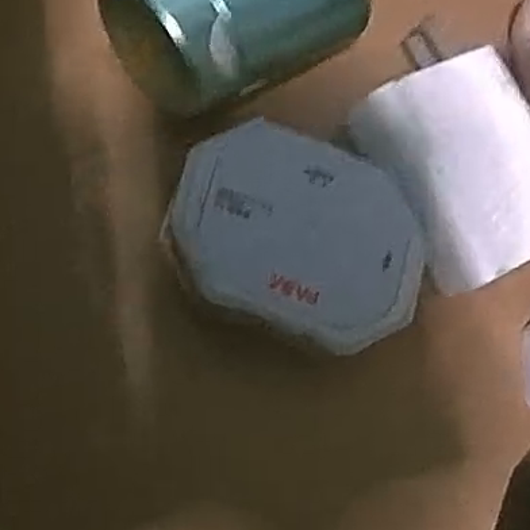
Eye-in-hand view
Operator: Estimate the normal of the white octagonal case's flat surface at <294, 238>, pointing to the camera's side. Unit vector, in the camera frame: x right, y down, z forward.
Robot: [0.28, -0.23, -0.93]
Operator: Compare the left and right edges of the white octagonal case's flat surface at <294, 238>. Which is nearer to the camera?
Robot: The left edge.
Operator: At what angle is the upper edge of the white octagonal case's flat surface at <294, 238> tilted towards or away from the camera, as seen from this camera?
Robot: 16 degrees away from the camera.
